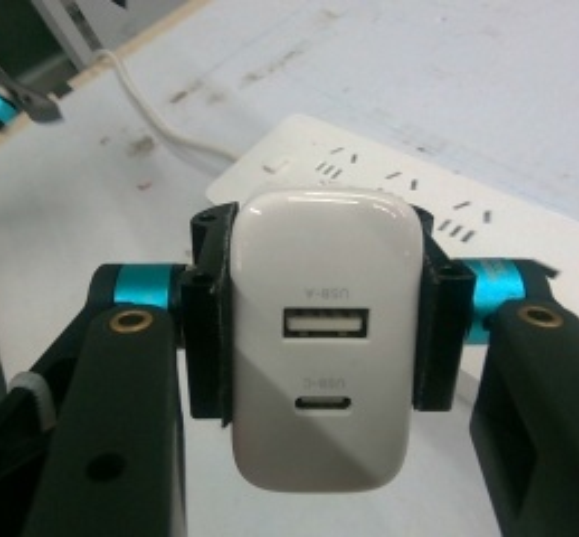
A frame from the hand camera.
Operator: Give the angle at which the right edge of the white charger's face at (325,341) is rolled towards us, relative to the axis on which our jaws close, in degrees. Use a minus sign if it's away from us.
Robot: 2
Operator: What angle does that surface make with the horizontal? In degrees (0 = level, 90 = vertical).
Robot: 48°
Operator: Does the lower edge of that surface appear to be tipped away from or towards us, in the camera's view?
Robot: away
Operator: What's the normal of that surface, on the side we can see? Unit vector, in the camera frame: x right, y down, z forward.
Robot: x=0.01, y=0.16, z=-0.99
